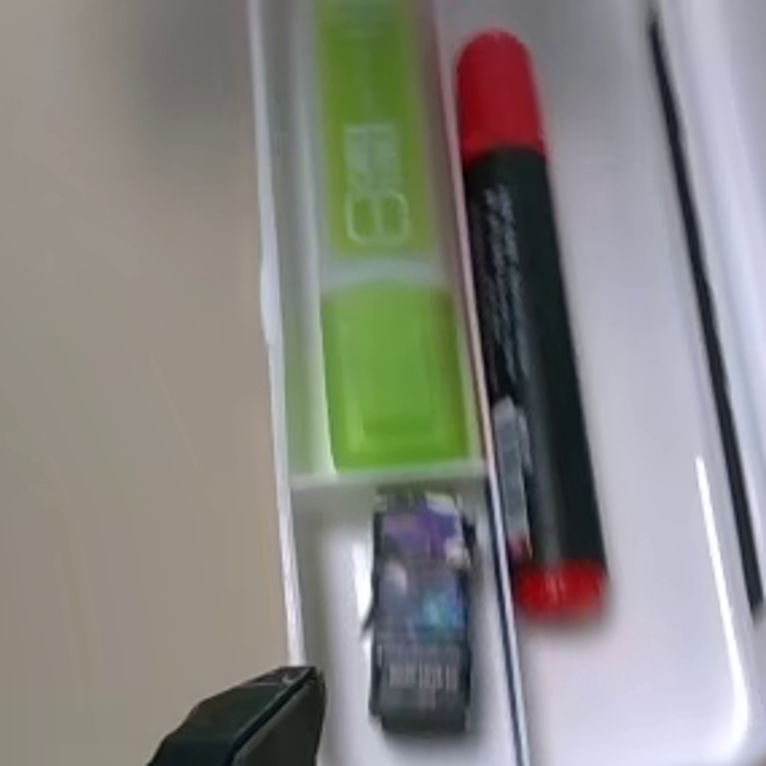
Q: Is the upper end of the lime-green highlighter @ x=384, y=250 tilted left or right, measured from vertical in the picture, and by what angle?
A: Left by 5°.
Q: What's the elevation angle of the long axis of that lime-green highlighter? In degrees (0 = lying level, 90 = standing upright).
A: 0°.
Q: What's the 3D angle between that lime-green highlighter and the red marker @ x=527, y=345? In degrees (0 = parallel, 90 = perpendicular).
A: 1°.
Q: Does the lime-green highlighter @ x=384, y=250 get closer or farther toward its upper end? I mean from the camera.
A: Farther.
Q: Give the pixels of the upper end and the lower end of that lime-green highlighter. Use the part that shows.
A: x=364, y=0 and x=402, y=467
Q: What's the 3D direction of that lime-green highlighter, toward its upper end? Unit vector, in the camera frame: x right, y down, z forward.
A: [-0.06, -0.87, 0.48]
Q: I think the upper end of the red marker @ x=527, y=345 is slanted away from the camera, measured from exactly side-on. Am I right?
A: Yes.
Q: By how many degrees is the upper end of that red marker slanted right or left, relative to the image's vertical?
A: Left by 8°.
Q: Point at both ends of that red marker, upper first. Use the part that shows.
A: x=484, y=33 and x=563, y=618
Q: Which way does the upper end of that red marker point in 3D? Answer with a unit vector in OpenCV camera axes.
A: [-0.07, -0.87, 0.48]
